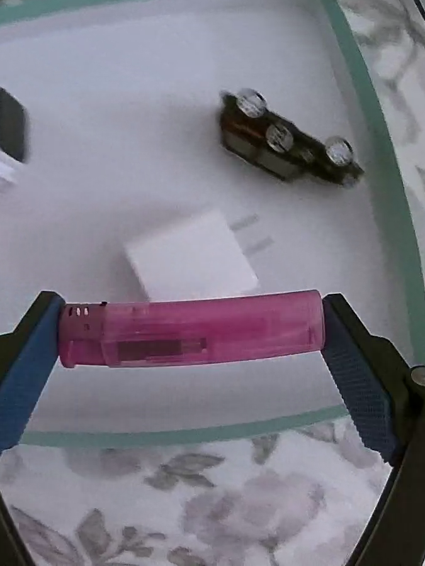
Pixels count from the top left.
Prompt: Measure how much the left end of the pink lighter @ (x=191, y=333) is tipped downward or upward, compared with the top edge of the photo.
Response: downward by 4 deg

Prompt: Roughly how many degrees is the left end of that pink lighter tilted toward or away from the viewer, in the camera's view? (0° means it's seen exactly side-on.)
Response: toward the viewer by 1 deg

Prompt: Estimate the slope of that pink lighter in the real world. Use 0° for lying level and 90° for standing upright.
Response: 2 deg

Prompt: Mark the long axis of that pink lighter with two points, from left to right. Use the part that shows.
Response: (x=58, y=336) and (x=323, y=319)

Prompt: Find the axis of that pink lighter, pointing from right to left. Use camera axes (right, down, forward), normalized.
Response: x=-0.99, y=0.07, z=-0.08

